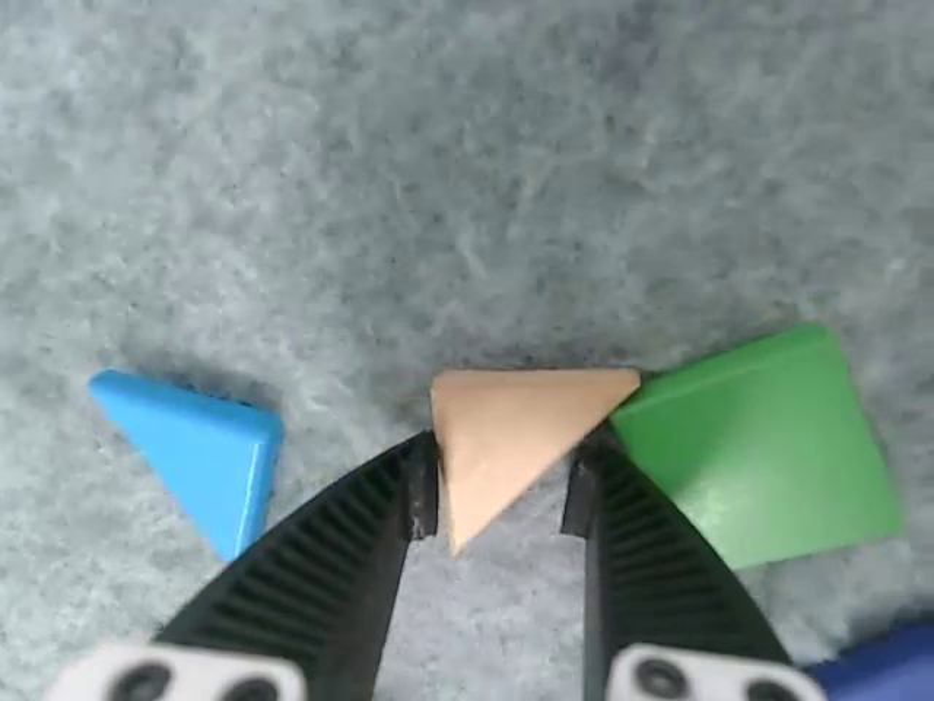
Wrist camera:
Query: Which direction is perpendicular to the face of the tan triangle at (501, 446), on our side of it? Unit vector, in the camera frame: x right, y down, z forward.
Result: [-0.16, 0.24, -0.96]
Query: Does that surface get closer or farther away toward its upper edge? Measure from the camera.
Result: closer
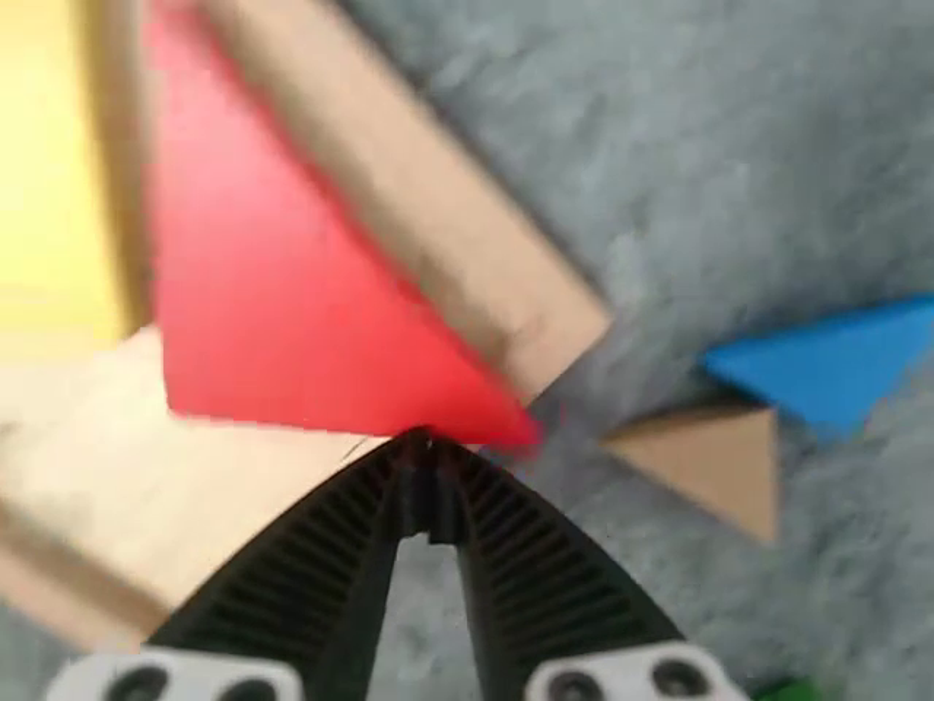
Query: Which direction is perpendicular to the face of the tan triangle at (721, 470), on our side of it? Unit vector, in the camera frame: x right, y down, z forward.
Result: [0.06, 0.38, -0.92]
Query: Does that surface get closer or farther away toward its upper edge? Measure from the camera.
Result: closer
